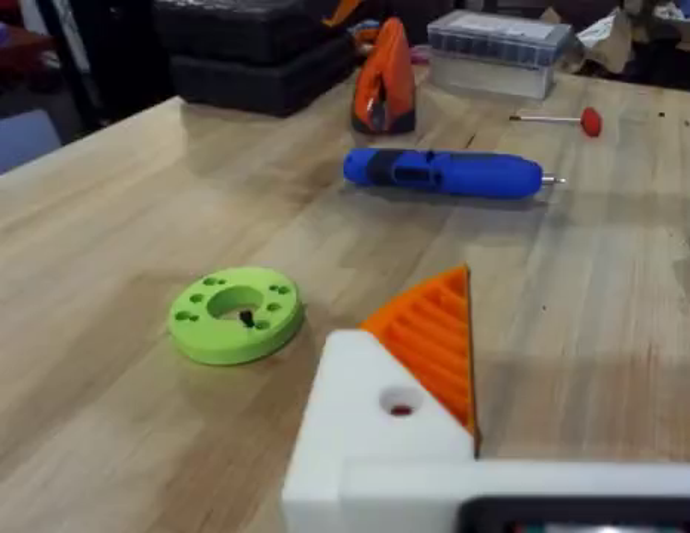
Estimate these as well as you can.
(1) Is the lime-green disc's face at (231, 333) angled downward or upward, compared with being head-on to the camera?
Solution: upward
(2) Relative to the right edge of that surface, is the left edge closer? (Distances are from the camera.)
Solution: no
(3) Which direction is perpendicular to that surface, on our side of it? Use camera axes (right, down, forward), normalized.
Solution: [-0.09, -0.79, -0.60]
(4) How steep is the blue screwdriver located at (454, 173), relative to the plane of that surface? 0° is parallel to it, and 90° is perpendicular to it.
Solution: 2°
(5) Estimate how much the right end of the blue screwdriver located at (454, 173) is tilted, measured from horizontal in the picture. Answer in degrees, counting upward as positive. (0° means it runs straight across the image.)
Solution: -4
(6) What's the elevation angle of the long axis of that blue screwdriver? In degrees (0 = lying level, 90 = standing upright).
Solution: 3°
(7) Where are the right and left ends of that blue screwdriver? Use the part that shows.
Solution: (563, 179) and (344, 166)
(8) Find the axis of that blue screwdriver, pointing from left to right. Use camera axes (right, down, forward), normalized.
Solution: [0.95, 0.07, -0.30]
